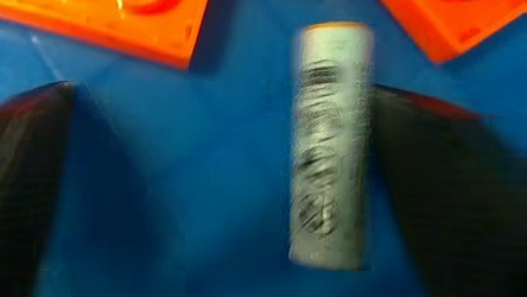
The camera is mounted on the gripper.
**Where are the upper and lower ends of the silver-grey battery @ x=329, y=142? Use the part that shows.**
x=333, y=22 and x=324, y=268

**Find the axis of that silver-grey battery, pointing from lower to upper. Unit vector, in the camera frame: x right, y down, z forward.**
(0.09, -0.99, 0.08)

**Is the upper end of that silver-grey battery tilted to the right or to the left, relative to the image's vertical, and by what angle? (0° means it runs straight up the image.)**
2° to the right.

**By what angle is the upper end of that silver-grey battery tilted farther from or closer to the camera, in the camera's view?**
6° farther from the camera.

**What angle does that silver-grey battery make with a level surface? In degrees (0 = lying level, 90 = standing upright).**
5°.

